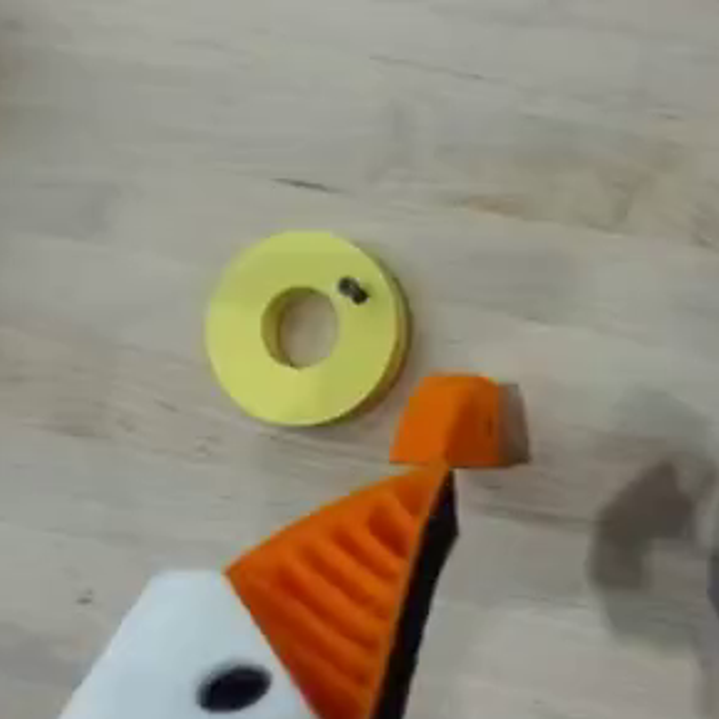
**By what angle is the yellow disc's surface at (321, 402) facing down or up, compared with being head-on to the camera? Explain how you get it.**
Normal (right, down, forward): [-0.38, -0.14, -0.91]
Result: 6° up

